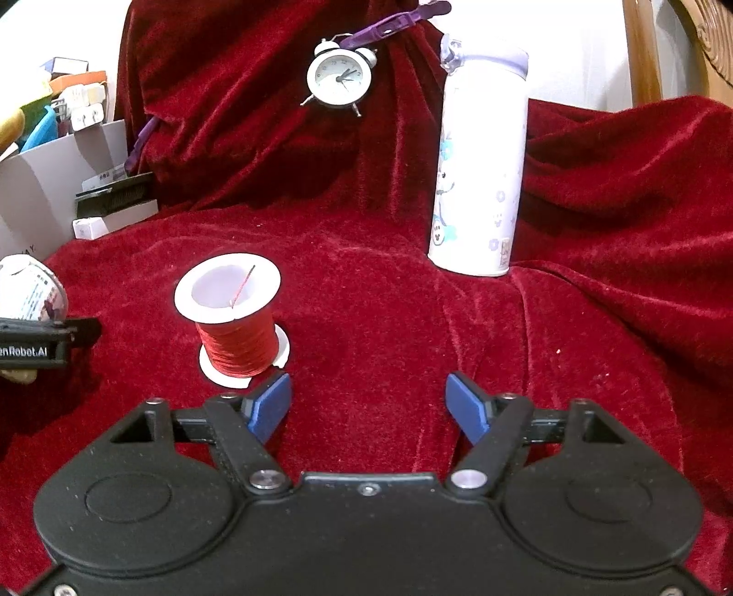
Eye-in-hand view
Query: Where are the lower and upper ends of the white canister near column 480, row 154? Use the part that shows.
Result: column 467, row 274 and column 484, row 36
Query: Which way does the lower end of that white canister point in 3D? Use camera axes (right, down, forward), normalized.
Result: x=-0.05, y=0.93, z=0.36
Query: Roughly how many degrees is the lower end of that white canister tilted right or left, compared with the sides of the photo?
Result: 4° left
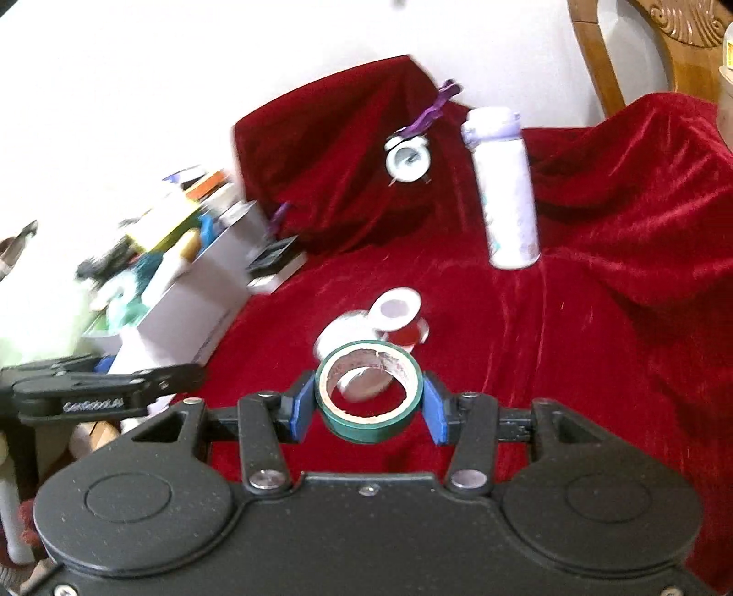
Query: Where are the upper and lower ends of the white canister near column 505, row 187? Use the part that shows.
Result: column 488, row 106 and column 516, row 269
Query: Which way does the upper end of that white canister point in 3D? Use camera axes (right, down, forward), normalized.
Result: x=-0.27, y=-0.87, z=-0.40
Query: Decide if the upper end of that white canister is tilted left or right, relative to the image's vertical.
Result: left
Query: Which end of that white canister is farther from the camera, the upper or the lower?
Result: lower
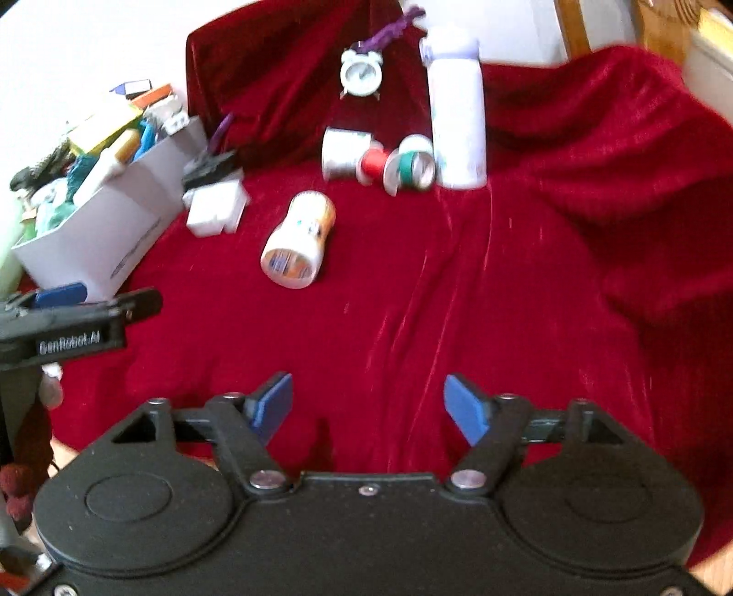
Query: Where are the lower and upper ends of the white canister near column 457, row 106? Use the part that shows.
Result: column 463, row 188 and column 447, row 25
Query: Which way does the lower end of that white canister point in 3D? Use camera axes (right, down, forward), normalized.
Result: x=0.15, y=0.83, z=0.54
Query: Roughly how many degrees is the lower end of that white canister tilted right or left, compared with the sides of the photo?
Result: 6° right
